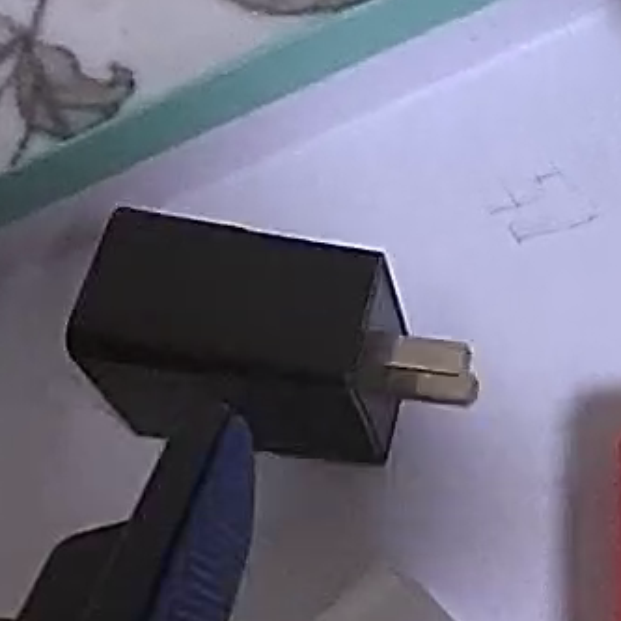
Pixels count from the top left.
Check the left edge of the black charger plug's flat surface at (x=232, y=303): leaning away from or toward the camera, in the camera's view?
away
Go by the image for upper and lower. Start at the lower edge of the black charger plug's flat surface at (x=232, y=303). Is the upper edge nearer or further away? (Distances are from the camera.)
further away
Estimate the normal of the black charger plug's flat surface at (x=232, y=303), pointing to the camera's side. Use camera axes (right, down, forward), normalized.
x=-0.23, y=-0.33, z=-0.91
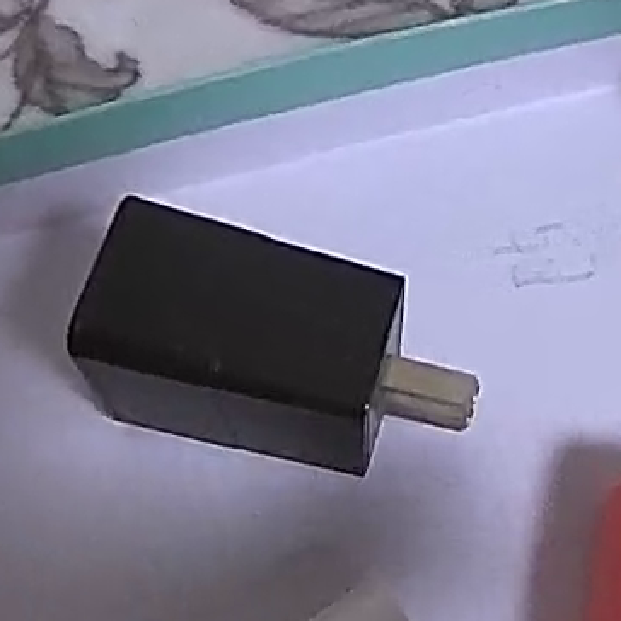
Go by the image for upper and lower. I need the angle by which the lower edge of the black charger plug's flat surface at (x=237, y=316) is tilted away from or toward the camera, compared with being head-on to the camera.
21° toward
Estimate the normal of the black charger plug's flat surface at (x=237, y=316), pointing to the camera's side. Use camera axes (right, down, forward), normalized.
x=-0.04, y=-0.36, z=-0.93
